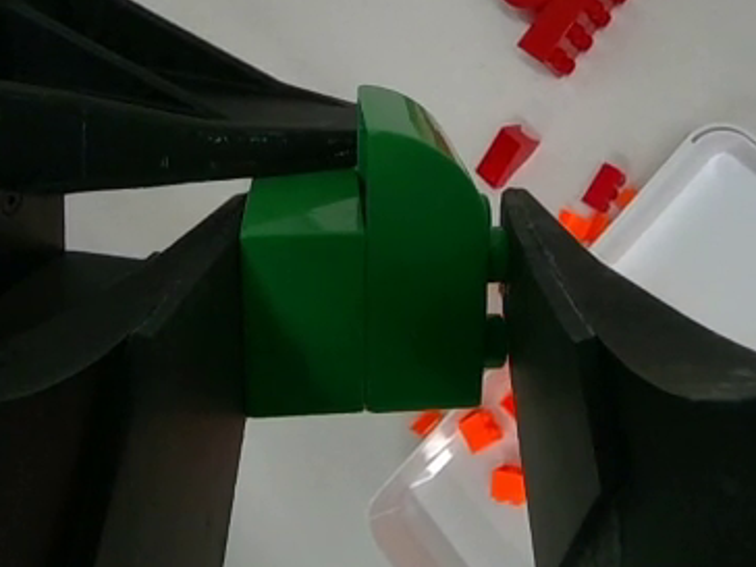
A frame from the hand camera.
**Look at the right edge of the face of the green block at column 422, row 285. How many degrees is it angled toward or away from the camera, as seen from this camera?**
9° away

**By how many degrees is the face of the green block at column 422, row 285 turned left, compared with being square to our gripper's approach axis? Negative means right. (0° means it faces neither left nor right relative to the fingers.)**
-11

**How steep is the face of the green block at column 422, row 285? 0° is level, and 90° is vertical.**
41°

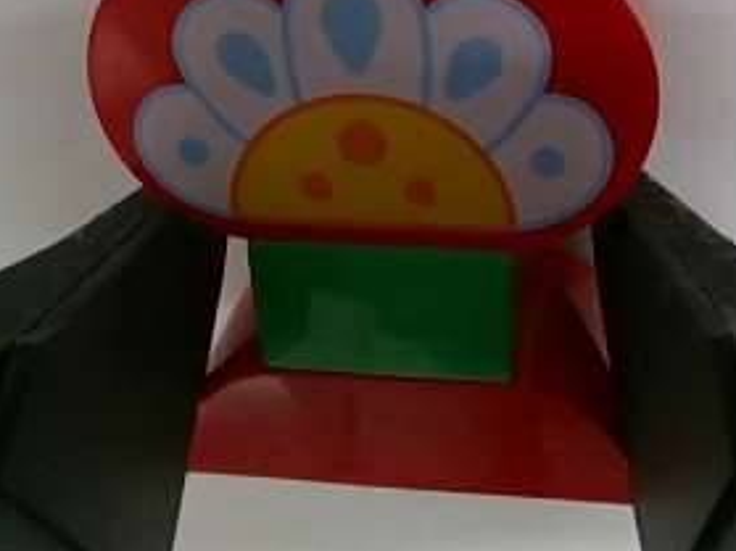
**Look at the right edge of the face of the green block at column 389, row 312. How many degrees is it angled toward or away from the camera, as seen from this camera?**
11° toward

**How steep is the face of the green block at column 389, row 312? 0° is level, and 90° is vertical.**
10°

